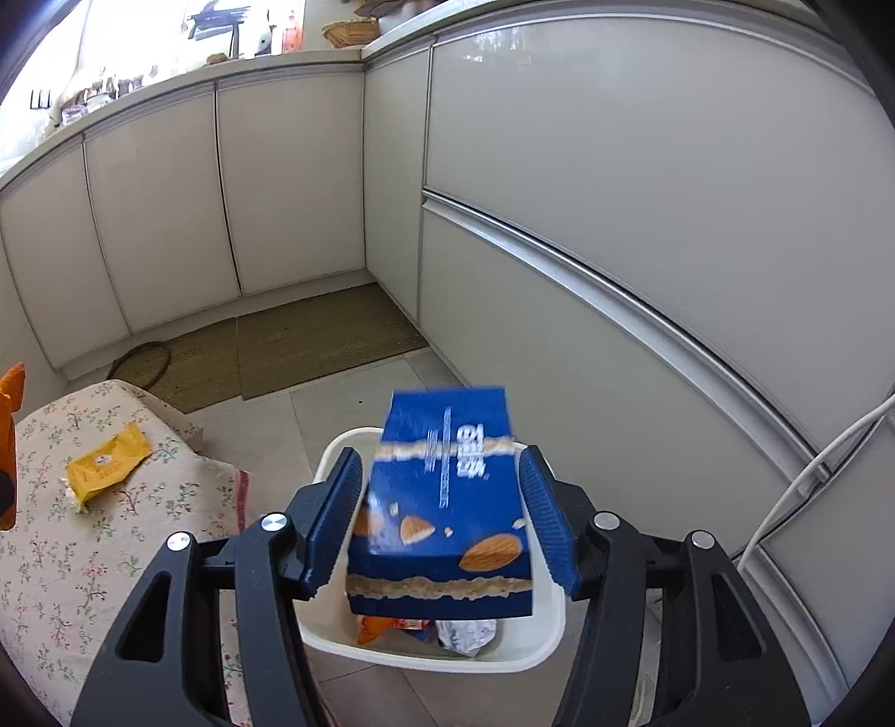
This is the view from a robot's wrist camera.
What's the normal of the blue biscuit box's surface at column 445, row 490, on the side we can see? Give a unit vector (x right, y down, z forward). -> (-0.02, -0.88, -0.48)
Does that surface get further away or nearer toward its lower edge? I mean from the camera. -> nearer
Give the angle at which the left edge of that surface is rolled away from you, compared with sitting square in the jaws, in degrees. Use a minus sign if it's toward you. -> 2
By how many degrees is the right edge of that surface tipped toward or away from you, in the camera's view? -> 2 deg toward
